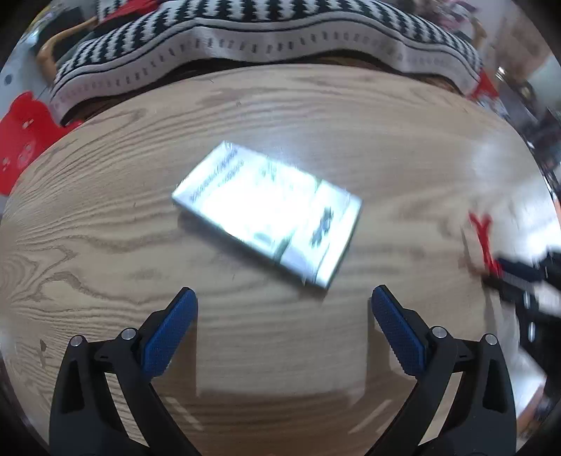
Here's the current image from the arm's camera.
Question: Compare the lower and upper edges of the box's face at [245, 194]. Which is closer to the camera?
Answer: the lower edge

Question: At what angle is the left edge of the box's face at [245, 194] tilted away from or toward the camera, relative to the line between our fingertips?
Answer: toward the camera by 1 deg

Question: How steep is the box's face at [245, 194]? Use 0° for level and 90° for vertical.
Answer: 5 deg

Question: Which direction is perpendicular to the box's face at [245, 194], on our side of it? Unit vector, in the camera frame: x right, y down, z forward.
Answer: (0.03, -0.40, -0.92)

